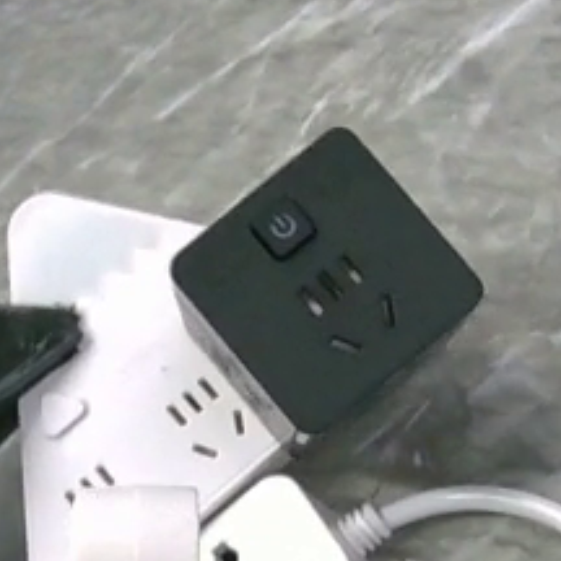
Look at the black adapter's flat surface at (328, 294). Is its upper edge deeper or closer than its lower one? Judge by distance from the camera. deeper
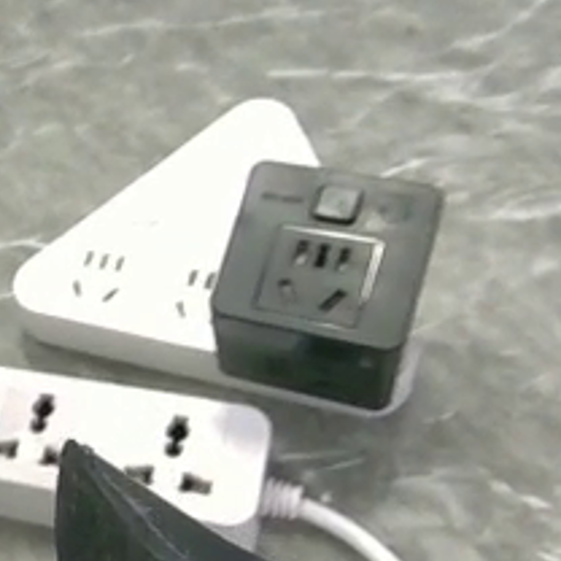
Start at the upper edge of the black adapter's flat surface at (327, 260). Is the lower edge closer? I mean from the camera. yes
